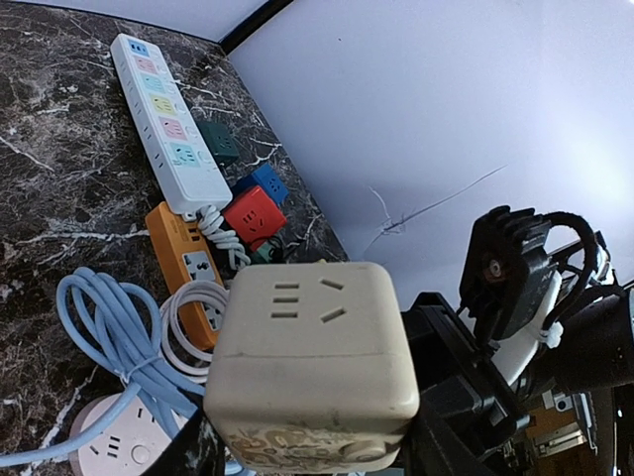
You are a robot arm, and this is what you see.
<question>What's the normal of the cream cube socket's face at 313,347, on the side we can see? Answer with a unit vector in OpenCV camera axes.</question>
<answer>x=0.00, y=-0.85, z=-0.53</answer>
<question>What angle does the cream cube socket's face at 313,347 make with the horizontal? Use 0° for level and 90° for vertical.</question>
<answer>54 degrees.</answer>
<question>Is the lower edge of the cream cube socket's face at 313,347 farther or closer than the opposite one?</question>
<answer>Closer.</answer>
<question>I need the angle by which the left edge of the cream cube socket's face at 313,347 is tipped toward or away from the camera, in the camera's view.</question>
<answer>0 degrees.</answer>
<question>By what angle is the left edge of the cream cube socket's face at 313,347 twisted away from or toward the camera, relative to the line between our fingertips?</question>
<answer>1 degree toward.</answer>
